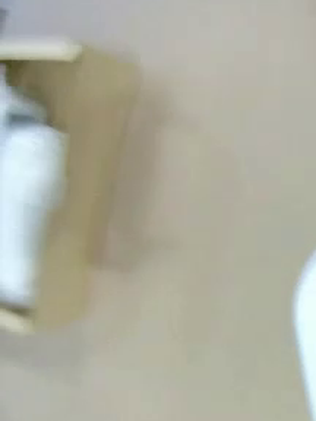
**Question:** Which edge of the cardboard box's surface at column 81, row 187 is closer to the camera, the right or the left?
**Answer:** Left.

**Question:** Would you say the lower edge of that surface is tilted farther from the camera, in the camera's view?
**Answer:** Yes.

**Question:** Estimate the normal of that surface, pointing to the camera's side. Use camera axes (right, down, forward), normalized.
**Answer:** x=0.81, y=0.23, z=-0.54

